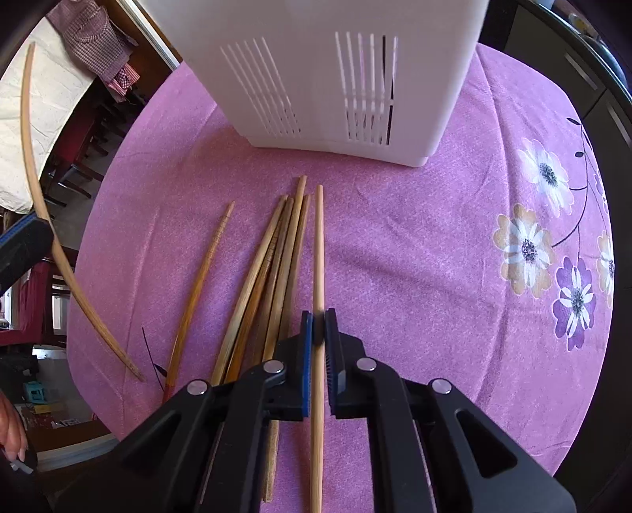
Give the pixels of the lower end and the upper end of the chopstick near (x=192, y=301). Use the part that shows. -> (x=165, y=404) and (x=233, y=200)
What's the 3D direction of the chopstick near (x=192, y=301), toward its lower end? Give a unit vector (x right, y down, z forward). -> x=-0.36, y=0.92, z=-0.13
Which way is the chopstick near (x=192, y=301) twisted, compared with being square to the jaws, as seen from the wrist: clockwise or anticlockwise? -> Clockwise
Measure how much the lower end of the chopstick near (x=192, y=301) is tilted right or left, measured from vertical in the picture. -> Left by 18 degrees
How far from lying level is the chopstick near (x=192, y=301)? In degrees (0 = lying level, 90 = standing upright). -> 0 degrees
